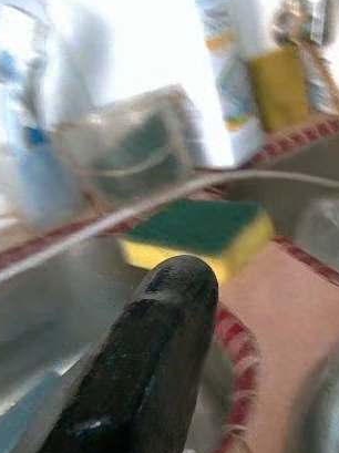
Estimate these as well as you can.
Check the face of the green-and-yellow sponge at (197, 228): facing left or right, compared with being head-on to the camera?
Left

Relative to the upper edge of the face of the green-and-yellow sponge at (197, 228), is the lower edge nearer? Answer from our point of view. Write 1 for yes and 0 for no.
1

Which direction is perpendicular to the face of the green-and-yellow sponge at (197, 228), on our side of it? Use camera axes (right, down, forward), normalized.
[-0.31, -0.82, -0.47]

